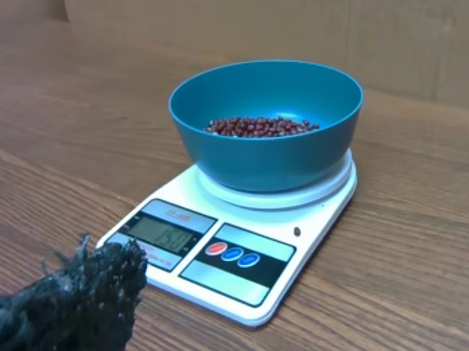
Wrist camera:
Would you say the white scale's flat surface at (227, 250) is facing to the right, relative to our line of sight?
No.
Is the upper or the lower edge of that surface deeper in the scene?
Upper.
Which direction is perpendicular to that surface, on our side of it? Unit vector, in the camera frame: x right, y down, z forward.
(-0.16, -0.76, -0.63)
